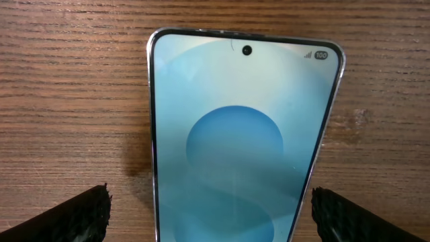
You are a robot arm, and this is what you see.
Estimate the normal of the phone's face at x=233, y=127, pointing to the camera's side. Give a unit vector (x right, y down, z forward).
x=-0.01, y=0.37, z=-0.93
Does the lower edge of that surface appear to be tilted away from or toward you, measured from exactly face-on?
Away.
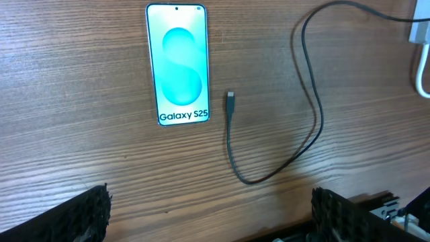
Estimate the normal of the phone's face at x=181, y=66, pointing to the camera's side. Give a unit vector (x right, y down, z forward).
x=0.27, y=0.28, z=-0.92
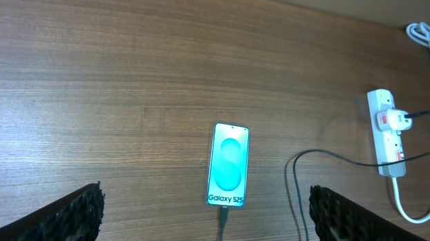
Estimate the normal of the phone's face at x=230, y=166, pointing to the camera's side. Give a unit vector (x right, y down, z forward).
x=0.28, y=-0.20, z=-0.94
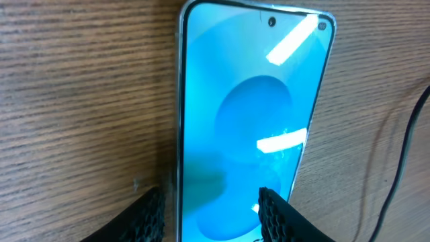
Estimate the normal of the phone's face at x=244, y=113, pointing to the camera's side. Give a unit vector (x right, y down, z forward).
x=0.37, y=0.39, z=-0.85
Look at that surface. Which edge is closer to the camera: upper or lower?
Upper.
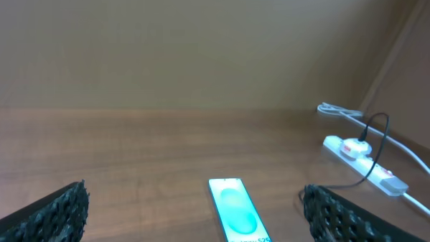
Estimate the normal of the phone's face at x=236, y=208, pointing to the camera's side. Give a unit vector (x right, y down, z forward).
x=0.18, y=-0.87, z=-0.46
